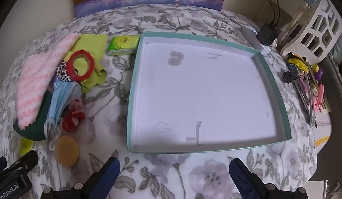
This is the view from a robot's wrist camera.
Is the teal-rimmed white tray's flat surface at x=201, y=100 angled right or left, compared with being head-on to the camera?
Right.
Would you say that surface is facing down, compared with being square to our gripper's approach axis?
No.
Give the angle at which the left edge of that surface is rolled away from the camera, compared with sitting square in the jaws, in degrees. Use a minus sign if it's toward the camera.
-6
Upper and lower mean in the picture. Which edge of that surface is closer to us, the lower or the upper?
Lower.
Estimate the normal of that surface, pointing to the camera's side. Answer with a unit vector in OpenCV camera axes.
x=0.09, y=-0.47, z=-0.88
